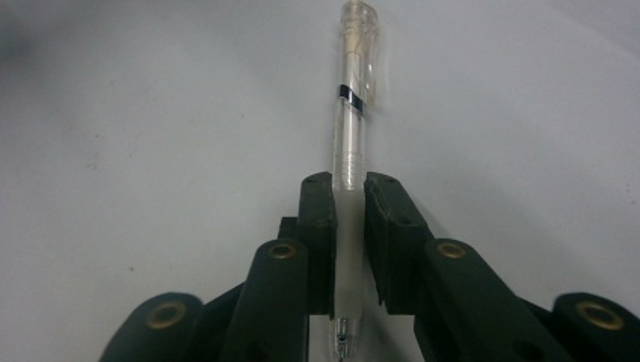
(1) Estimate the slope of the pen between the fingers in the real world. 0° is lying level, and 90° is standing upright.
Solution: 1 degree.
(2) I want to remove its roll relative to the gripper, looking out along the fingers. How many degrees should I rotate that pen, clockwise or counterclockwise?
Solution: Turn it 5 degrees CCW.
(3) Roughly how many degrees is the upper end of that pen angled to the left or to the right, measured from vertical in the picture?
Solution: 2 degrees right.
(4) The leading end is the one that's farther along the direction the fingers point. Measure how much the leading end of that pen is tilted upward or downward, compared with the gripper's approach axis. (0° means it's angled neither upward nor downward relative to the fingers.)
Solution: 52 degrees up.
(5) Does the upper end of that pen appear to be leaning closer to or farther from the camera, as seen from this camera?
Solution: Farther.
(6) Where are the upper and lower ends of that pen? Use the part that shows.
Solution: column 358, row 0 and column 343, row 361
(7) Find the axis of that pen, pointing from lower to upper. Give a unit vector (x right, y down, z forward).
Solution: x=0.07, y=-0.94, z=0.34
